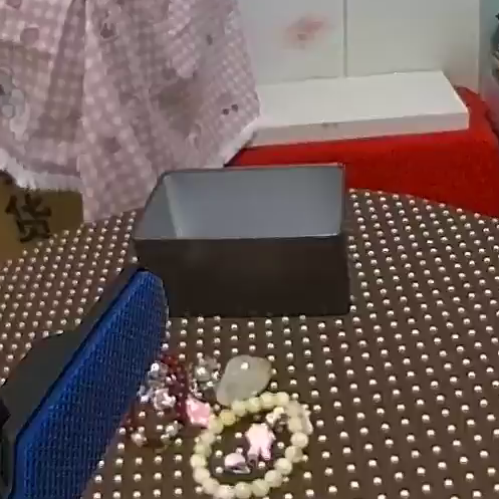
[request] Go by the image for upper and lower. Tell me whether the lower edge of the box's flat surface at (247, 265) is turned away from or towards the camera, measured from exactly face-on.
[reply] away
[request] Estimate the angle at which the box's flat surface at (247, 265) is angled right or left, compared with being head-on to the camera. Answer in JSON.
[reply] {"direction": "left", "degrees": 10}
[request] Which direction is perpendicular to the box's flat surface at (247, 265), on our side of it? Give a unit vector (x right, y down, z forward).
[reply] [-0.14, 0.59, -0.79]
